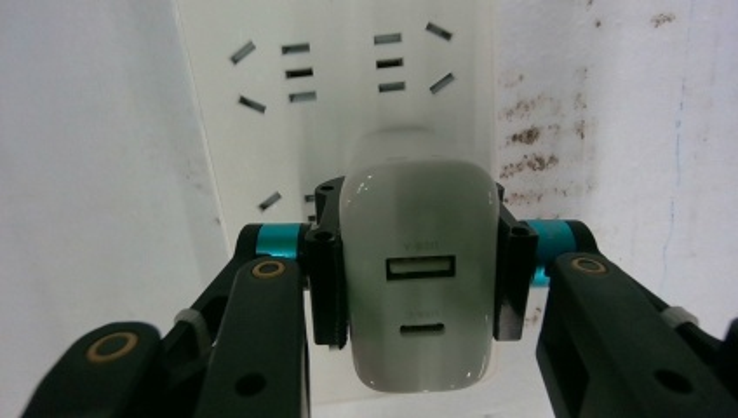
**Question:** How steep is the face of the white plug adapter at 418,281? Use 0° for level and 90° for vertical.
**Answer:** 3 deg

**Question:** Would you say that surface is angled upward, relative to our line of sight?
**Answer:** no

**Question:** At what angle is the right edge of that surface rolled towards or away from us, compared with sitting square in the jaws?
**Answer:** 1 deg away

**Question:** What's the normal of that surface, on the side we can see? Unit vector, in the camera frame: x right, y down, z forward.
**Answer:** x=0.03, y=0.22, z=-0.97

